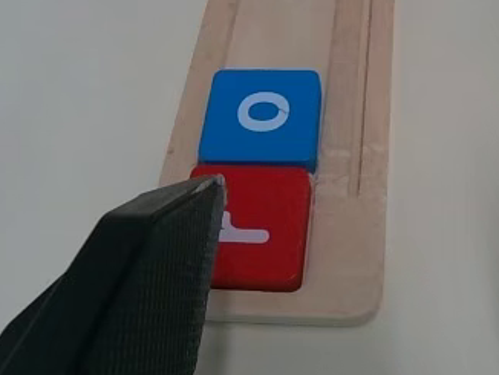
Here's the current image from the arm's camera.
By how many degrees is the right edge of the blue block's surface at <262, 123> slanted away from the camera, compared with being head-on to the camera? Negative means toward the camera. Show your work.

Normal (right, down, forward): x=-0.17, y=-0.49, z=-0.86
Result: -11

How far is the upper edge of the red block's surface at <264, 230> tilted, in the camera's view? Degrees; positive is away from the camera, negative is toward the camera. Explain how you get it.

Normal (right, down, forward): x=-0.15, y=-0.47, z=-0.87
Result: 24

